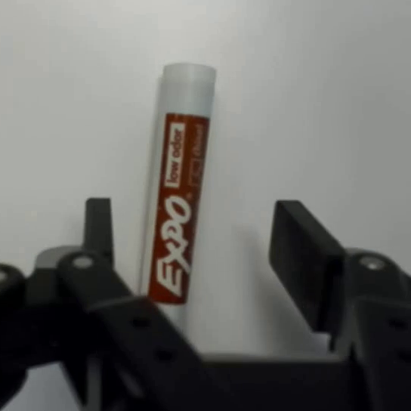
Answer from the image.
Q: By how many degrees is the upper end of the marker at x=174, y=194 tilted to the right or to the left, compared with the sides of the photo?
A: Right by 7°.
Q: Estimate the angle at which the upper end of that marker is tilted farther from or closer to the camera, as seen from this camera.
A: Closer by 1°.
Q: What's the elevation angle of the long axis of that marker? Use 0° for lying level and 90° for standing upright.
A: 1°.
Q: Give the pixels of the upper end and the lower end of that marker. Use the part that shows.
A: x=190, y=63 and x=159, y=327
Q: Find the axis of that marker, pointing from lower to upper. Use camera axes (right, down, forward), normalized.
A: x=0.12, y=-0.99, z=-0.02
